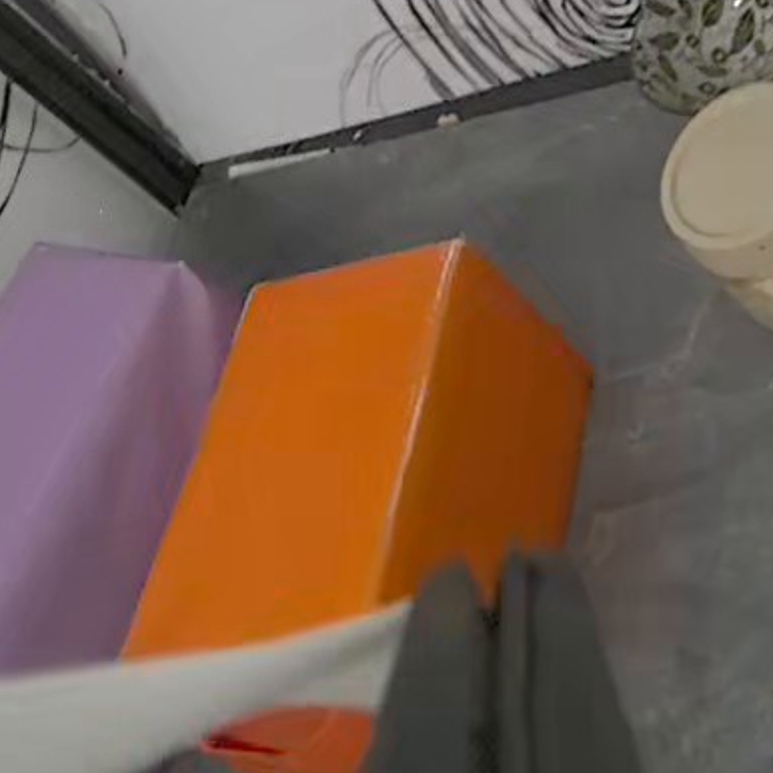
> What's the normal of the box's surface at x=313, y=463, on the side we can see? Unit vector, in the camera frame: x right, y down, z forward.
[-0.63, -0.47, -0.62]
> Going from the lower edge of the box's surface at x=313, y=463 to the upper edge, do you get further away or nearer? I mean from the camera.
further away
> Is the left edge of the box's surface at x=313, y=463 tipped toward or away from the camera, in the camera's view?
away from the camera
